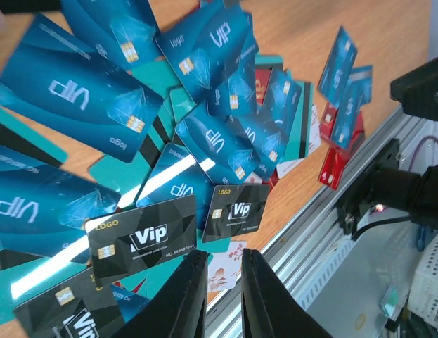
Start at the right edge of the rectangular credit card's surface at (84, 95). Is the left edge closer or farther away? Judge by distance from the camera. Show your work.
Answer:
Normal (right, down, forward): [0.59, 0.21, -0.78]
Result: Closer
